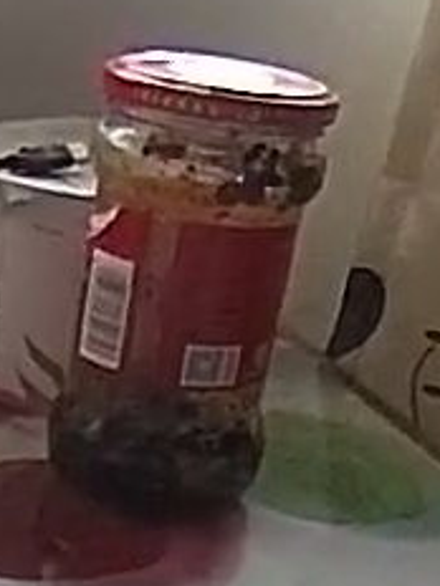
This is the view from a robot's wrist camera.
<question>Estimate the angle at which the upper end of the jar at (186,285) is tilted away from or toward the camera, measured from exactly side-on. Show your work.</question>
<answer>Ends: upper (245,59); lower (132,513)
Axis, lower to upper (right, down, forward): [0.22, -0.93, -0.29]
Result: 17 degrees toward the camera</answer>
